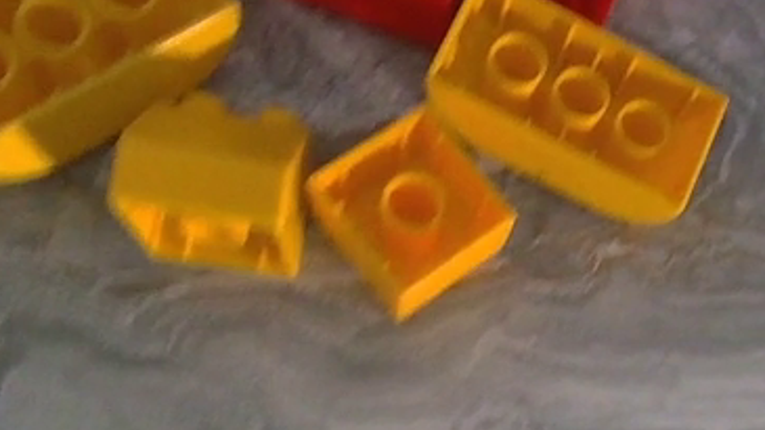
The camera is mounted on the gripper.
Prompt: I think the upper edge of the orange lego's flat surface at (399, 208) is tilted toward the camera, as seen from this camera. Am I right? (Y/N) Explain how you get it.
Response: Normal (right, down, forward): [-0.09, -0.33, -0.94]
Result: N

